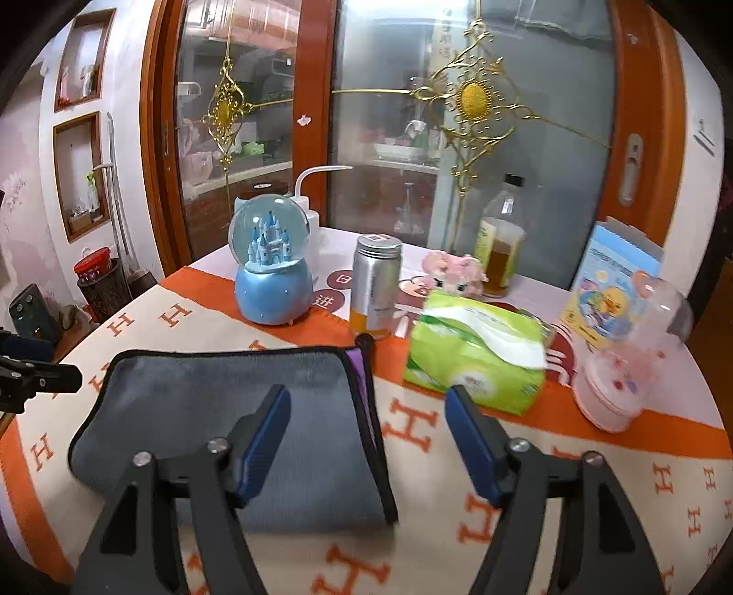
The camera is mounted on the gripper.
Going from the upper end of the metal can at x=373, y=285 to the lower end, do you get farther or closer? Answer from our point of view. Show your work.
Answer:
Ends: lower x=367, y=337; upper x=380, y=234
Axis, upper to lower (right, down, forward): x=-0.10, y=0.90, z=0.42
Result: Farther
